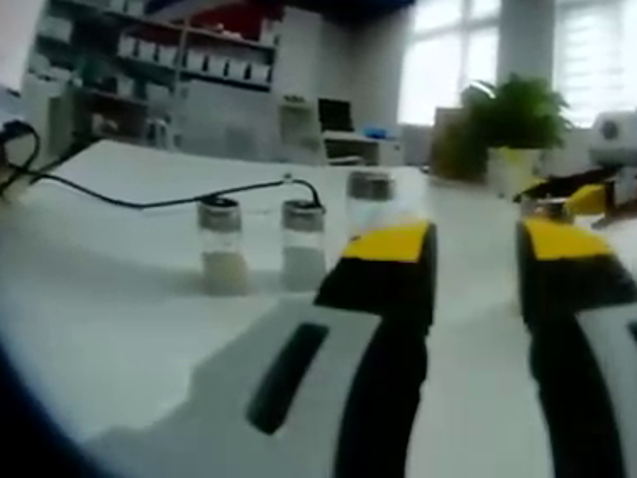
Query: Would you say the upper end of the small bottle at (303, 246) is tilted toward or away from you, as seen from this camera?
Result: toward
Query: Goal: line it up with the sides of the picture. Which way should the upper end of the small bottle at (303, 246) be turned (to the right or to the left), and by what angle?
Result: turn it left by 1°
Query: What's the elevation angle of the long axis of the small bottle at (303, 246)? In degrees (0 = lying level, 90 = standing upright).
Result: 87°
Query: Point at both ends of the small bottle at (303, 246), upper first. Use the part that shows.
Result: (305, 199) and (303, 292)
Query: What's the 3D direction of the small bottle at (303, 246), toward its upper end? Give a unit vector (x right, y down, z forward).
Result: x=0.08, y=-0.94, z=-0.34
